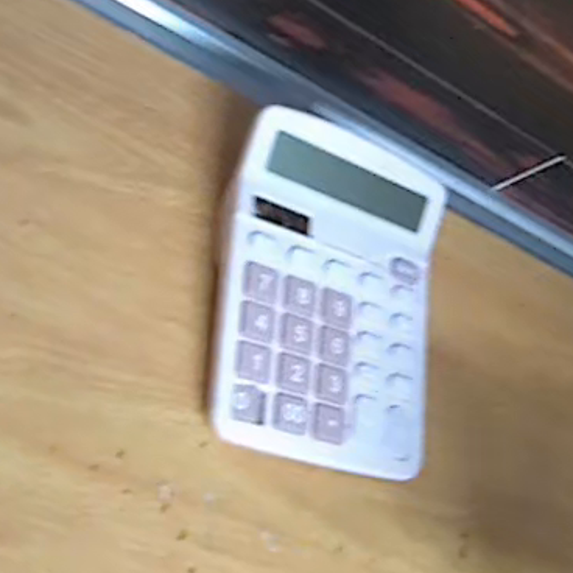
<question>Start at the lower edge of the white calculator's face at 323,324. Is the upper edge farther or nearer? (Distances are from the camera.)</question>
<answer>Farther</answer>
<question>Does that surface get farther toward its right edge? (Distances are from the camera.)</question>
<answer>Yes</answer>
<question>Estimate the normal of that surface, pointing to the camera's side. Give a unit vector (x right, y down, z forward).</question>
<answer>[0.60, -0.21, -0.77]</answer>
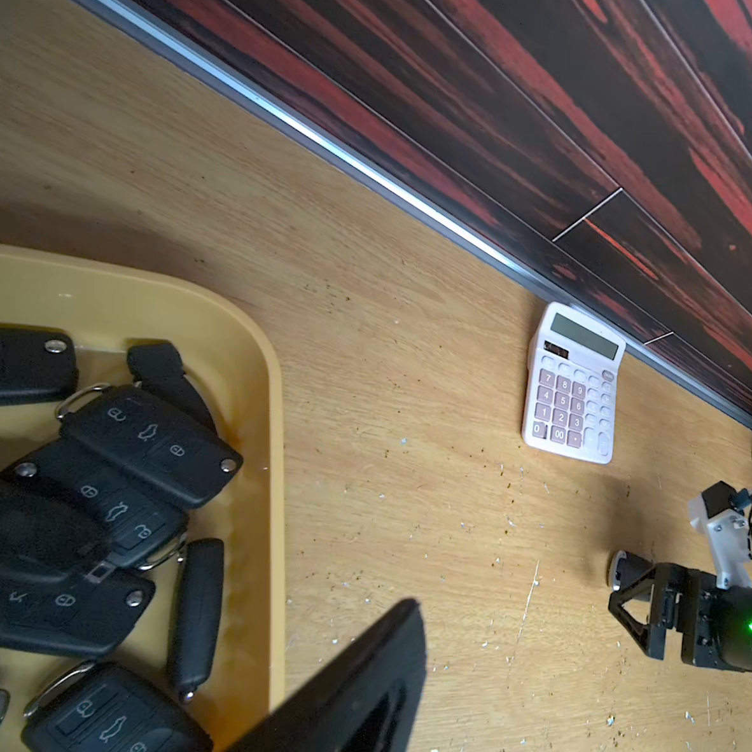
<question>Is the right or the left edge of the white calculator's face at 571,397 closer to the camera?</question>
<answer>The left edge</answer>
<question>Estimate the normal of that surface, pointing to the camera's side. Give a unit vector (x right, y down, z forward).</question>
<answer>[0.30, -0.20, -0.93]</answer>
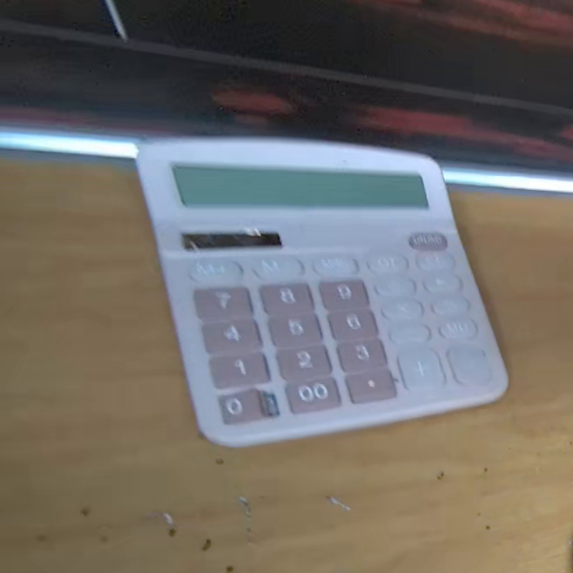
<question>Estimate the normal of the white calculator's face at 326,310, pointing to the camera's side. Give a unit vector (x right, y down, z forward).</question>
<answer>[-0.10, -0.58, -0.81]</answer>
